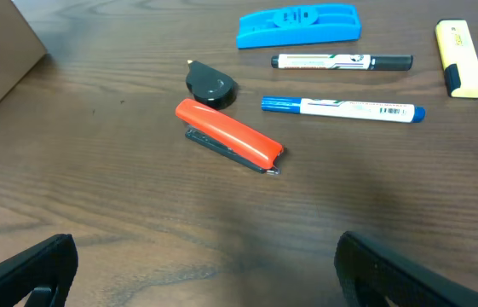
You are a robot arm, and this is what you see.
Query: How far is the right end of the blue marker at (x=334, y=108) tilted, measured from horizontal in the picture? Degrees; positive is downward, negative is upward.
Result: 4
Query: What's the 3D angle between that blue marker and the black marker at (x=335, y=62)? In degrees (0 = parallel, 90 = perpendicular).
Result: 2 degrees
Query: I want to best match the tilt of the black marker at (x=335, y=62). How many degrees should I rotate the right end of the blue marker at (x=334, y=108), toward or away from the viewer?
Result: turn it 2 degrees away from the viewer
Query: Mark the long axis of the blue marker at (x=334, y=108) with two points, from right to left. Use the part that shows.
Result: (x=424, y=115) and (x=261, y=103)
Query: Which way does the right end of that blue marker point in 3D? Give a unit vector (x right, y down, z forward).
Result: x=0.96, y=0.14, z=-0.23
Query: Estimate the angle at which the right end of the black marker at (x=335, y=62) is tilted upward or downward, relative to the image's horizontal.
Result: 1 degree down
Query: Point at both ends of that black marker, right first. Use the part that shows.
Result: (x=412, y=63) and (x=271, y=61)
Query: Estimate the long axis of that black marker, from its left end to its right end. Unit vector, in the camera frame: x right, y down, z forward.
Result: x=0.97, y=0.12, z=-0.20
